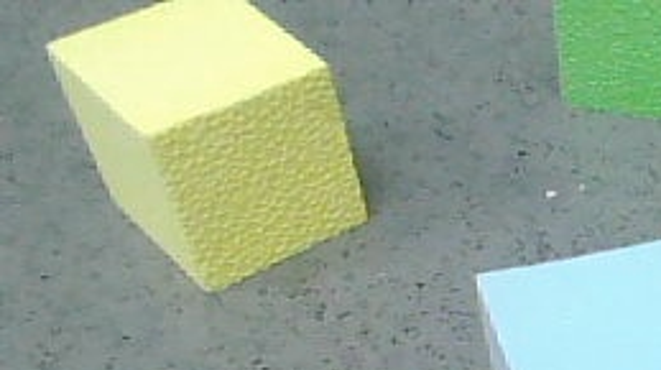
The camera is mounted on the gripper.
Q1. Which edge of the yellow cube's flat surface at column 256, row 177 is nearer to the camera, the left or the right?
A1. left

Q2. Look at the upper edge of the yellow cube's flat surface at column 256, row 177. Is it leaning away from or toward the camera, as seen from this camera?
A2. toward

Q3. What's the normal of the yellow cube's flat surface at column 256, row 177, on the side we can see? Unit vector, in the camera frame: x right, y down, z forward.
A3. [0.50, 0.45, -0.74]

